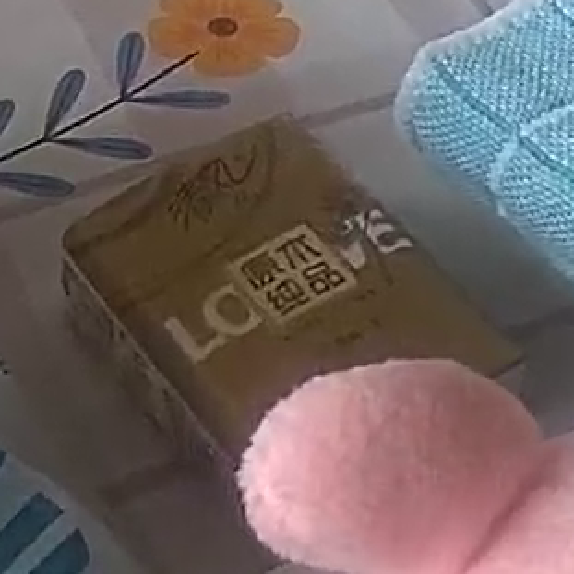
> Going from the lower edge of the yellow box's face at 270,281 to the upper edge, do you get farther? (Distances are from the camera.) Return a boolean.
true
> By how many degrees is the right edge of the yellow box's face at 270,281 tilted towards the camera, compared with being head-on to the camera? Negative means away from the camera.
-2
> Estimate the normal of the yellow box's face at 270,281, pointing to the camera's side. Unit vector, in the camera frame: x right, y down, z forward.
(0.04, -0.59, -0.80)
